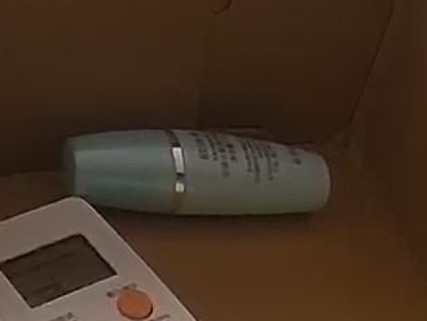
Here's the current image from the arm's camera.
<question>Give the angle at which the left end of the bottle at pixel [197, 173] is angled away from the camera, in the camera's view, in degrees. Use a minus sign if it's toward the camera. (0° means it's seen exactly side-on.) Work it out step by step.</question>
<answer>Ends: left [63, 169]; right [329, 183]
Axis, right to left (right, down, forward): [-0.93, -0.01, -0.36]
Result: -21</answer>
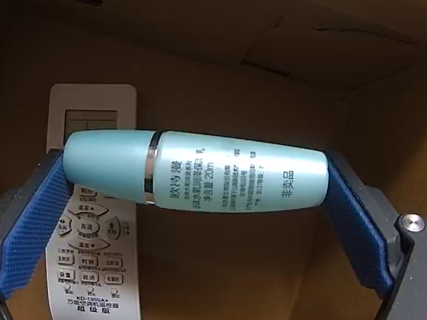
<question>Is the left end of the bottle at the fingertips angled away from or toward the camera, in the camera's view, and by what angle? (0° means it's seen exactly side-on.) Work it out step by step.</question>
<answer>Ends: left [62, 154]; right [327, 180]
Axis, right to left (right, down, forward): [-0.99, -0.09, -0.06]
Result: toward the camera by 1 degree</answer>
